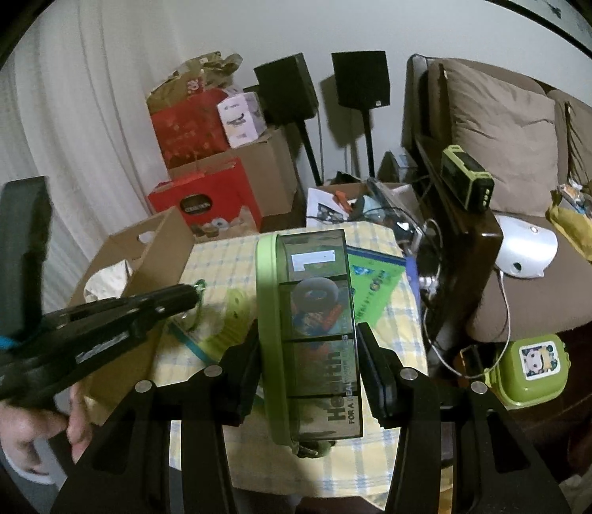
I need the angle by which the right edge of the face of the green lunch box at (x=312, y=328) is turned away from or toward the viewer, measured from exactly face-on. toward the viewer by 3°
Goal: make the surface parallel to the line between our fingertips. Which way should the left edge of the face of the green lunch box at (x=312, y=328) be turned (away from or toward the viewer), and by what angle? turn it toward the viewer by 3°
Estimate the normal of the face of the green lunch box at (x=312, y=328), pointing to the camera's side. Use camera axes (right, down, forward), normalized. [-0.11, -0.28, -0.95]
